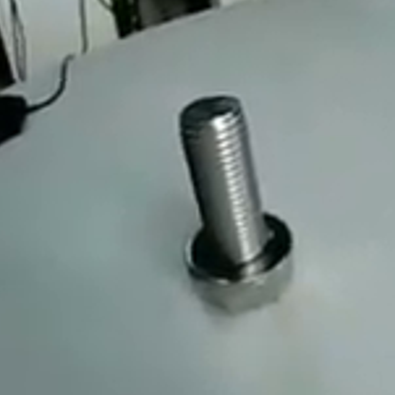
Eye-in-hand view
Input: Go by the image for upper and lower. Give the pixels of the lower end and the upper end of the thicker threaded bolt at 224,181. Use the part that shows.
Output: 247,264 and 203,97
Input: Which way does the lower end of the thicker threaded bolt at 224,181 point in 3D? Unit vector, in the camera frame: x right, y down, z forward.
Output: (0.27, 0.82, 0.51)
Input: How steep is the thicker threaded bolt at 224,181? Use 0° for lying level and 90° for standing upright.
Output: 87 degrees.
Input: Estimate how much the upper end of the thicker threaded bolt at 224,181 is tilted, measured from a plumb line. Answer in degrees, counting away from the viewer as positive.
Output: 1
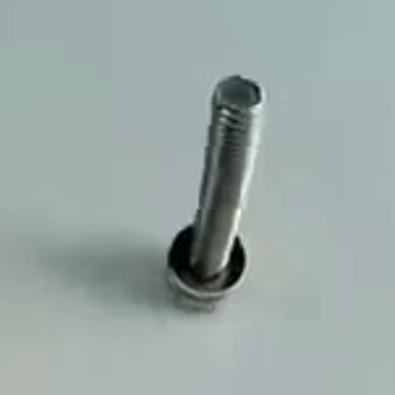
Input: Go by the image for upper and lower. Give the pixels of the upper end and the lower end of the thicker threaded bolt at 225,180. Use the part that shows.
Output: 240,76 and 201,282
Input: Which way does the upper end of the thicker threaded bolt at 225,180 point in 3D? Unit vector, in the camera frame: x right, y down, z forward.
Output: (0.10, -0.62, -0.78)
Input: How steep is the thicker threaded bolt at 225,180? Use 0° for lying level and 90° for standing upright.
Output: 89 degrees.
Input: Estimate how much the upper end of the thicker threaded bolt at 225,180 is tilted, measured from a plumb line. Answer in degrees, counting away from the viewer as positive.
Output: 1
